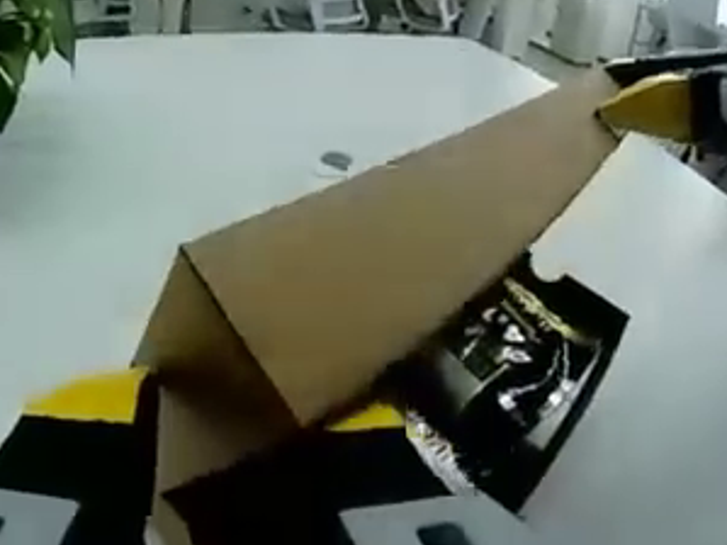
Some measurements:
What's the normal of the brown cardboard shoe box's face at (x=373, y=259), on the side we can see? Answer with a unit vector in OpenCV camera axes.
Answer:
(0.38, -0.58, -0.72)
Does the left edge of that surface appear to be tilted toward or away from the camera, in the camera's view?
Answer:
toward the camera
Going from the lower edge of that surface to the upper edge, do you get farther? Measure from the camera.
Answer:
yes
